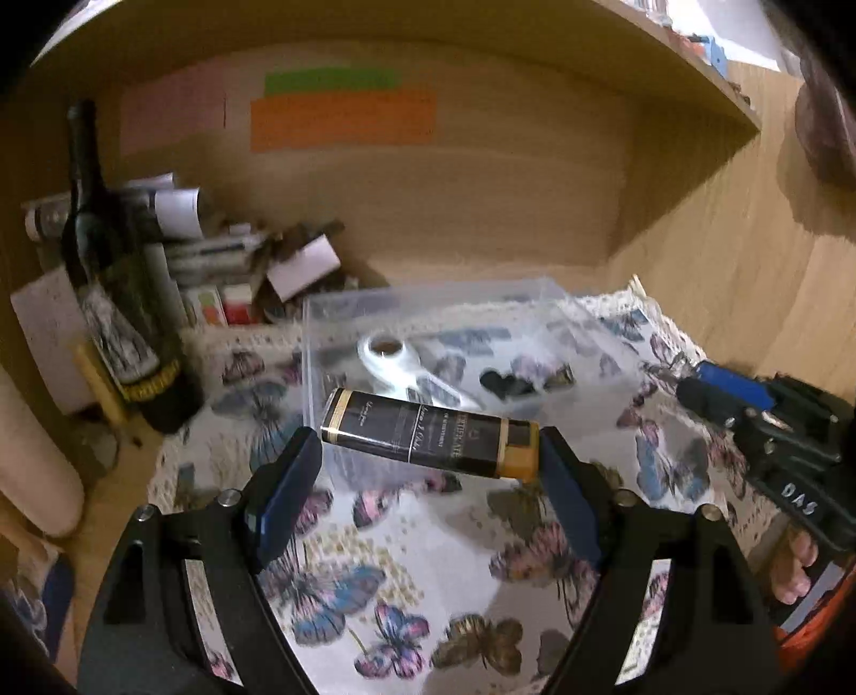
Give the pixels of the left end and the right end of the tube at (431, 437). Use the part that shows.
(324, 410) and (540, 456)
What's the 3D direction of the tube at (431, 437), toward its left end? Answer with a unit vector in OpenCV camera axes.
(-0.97, -0.18, 0.14)
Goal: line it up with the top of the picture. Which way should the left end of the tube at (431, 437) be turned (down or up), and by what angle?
Turn it 12° down
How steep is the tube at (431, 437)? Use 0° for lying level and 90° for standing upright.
1°
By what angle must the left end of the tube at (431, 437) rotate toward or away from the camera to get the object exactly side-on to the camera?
Turn it 4° toward the camera
